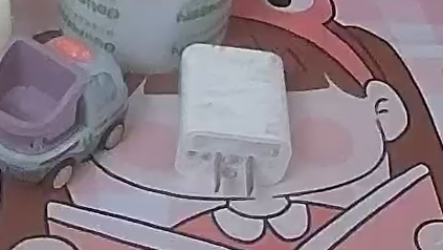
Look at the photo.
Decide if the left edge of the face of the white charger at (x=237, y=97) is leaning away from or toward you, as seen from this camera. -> Toward me
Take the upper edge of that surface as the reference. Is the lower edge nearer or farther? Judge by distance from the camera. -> Nearer
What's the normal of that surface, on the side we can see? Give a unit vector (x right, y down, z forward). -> x=0.16, y=-0.66, z=-0.73
